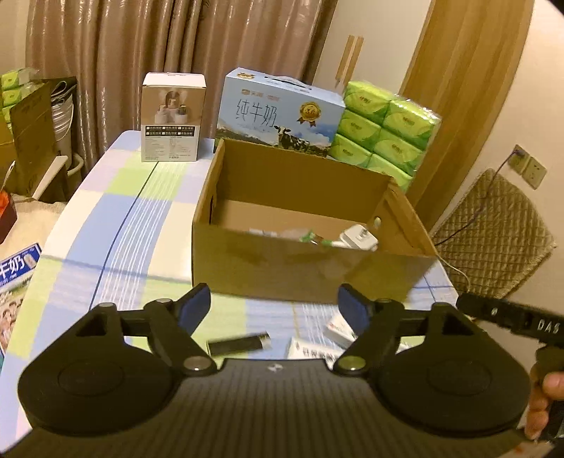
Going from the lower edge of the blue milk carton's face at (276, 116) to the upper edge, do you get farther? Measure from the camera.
no
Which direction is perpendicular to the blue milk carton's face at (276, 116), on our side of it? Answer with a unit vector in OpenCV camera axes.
(-0.07, 0.65, -0.76)
